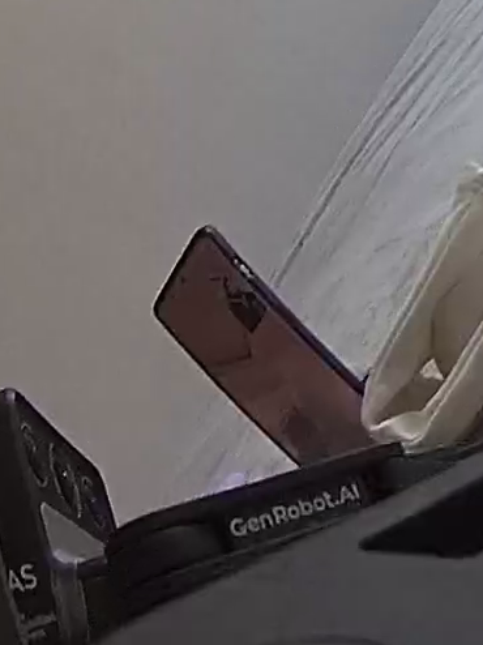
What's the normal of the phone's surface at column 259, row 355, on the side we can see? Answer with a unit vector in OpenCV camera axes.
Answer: (-0.51, 0.37, -0.78)
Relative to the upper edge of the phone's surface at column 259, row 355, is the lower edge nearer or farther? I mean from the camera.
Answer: Farther
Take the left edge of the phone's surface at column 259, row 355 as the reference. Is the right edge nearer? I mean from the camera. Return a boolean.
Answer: True
